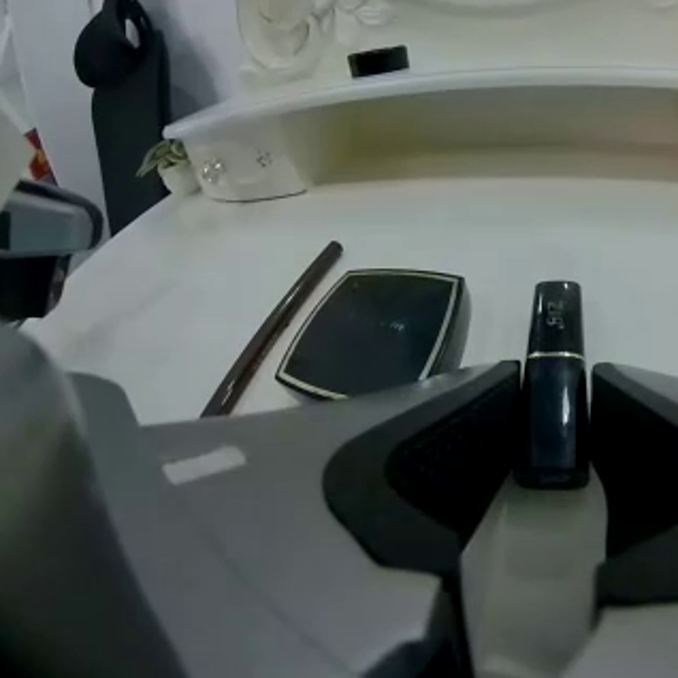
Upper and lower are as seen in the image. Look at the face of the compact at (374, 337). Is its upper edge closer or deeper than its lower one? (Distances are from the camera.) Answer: Deeper
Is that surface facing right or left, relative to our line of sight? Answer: Left
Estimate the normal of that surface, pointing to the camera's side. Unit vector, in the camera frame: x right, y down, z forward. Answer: [-0.45, -0.60, -0.66]
